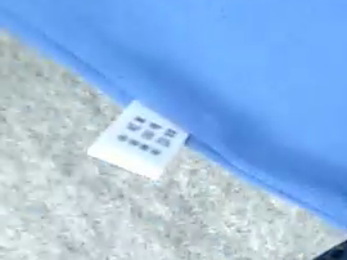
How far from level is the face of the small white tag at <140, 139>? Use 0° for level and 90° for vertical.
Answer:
83°
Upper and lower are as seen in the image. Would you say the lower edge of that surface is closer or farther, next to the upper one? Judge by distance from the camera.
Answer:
closer
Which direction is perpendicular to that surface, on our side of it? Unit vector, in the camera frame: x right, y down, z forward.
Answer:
[0.25, -0.64, -0.73]
